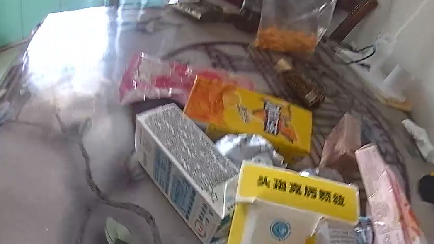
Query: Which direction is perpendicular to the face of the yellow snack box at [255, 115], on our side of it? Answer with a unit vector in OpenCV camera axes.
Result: x=0.16, y=-0.55, z=-0.82
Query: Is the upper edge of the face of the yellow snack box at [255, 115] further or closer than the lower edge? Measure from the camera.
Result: further
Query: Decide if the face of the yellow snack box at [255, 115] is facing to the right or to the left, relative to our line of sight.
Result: to the right
